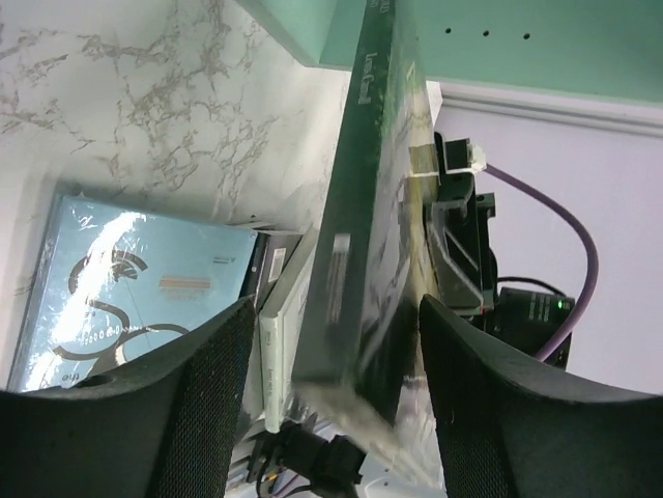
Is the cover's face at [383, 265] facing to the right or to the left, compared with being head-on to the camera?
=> right
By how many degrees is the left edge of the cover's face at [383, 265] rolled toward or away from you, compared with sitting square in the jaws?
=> toward by 69 degrees
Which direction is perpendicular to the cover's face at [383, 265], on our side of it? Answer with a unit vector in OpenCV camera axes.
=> [0.93, -0.05, -0.37]
